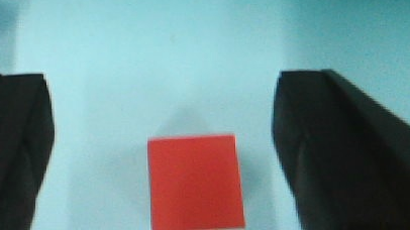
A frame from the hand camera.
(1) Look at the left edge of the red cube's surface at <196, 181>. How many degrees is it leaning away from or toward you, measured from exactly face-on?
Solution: Toward by 7 deg.
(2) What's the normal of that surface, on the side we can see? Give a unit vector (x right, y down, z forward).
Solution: [0.14, -0.13, -0.98]
